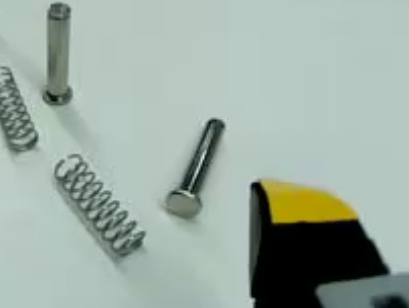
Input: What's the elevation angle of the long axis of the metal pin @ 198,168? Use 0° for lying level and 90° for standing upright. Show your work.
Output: Ends: upper 217,119; lower 177,215
Axis, lower to upper (right, down, forward): (0.26, -0.68, 0.68)
Up: (0.23, -0.63, -0.75)
Result: 1°.
